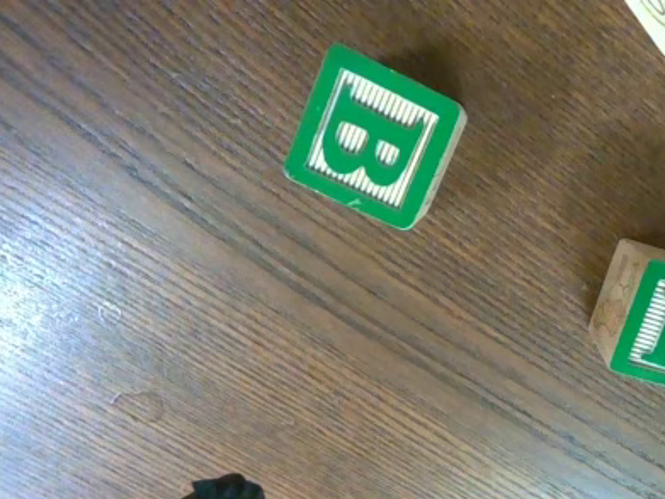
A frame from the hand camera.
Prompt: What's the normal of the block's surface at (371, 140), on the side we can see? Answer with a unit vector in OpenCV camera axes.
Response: x=-0.28, y=0.18, z=-0.94

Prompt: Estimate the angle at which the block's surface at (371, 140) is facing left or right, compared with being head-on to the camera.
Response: Left by 13 deg.

